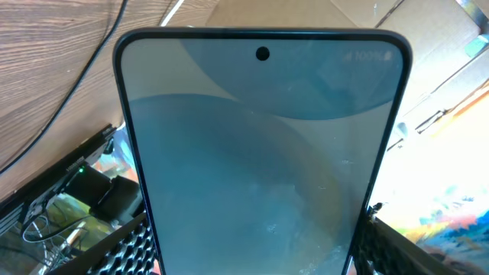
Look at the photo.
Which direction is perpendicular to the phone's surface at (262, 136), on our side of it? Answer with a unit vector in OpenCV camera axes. x=-0.02, y=0.43, z=-0.90
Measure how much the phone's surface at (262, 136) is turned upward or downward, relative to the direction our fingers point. 1° upward
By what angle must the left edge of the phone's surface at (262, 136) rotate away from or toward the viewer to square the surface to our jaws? Turn it 1° toward the viewer
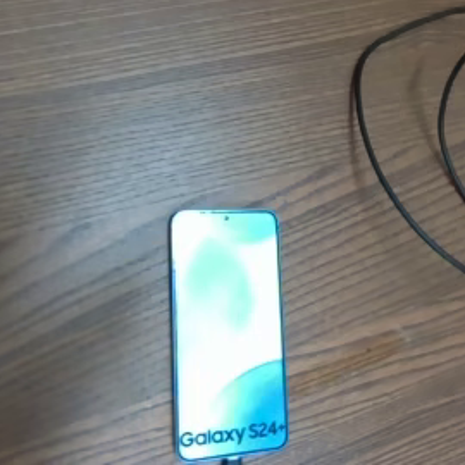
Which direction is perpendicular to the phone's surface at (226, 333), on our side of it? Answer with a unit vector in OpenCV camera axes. x=0.27, y=-0.04, z=-0.96
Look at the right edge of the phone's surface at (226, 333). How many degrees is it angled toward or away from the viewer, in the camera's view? 15° away from the viewer
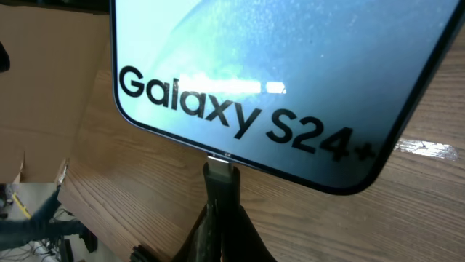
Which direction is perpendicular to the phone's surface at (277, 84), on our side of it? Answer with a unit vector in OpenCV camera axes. x=-0.36, y=0.40, z=-0.84
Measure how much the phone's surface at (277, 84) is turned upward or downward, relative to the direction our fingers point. 1° downward
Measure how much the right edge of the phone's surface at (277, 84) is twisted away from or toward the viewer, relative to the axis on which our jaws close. 21° toward the viewer
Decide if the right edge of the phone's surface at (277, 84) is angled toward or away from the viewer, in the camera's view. Toward the viewer
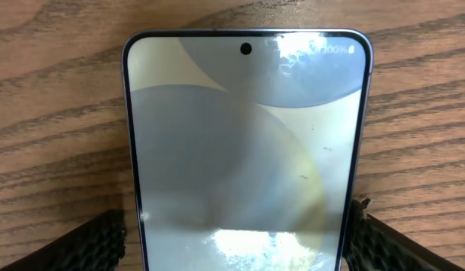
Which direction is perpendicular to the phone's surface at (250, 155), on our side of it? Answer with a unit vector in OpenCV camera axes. x=0.02, y=0.27, z=-0.96
